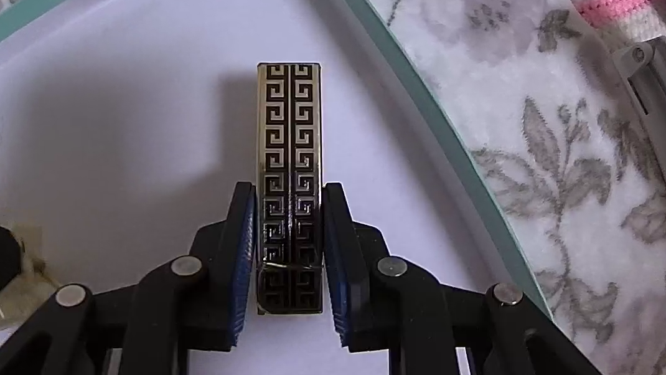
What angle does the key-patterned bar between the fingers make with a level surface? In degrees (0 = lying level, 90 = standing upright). 13°
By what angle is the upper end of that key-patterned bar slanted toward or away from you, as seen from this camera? 4° toward
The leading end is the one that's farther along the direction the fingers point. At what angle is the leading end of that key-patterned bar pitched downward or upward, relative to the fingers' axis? 65° up
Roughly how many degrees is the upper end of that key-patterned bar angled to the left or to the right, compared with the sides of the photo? 0°
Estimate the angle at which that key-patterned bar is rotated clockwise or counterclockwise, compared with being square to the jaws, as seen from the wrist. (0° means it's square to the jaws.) 0°
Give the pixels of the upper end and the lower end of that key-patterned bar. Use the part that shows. (289, 62) and (290, 315)
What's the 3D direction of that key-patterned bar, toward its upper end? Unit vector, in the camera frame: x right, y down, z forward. [-0.01, -1.00, -0.06]
